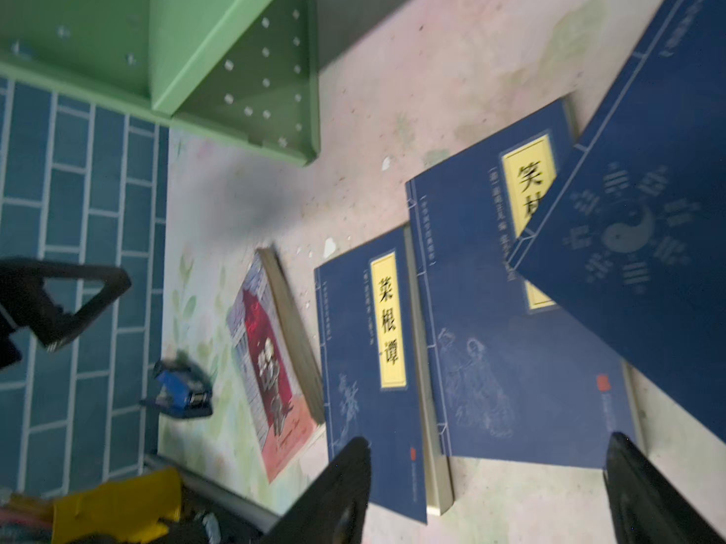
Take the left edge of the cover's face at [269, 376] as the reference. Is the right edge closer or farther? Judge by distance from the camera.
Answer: Closer.
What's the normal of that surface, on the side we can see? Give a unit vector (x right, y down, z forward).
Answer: [-0.83, 0.01, -0.56]
